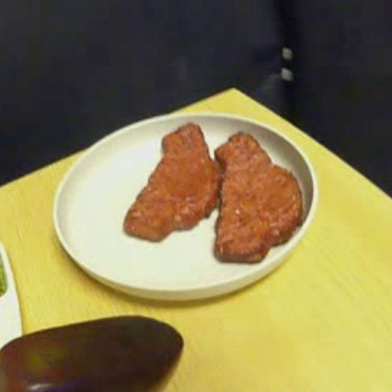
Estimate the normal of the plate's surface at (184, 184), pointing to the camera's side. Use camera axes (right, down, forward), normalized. [-0.20, -0.69, -0.70]
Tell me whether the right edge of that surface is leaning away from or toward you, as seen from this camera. Toward me.
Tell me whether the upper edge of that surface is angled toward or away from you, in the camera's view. Away from me.
